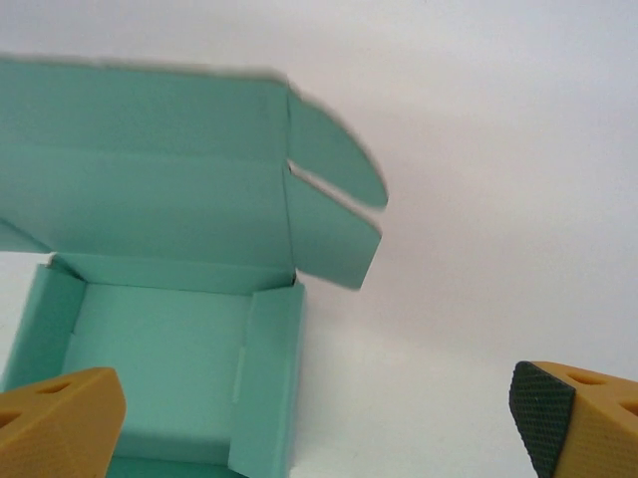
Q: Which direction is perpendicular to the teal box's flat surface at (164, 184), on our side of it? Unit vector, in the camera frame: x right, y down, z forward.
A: (-0.08, 0.90, -0.43)
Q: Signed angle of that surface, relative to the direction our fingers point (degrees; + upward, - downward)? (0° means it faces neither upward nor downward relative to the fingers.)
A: -38
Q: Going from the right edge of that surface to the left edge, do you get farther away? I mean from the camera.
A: Yes.
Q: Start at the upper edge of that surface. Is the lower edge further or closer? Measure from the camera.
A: Further.
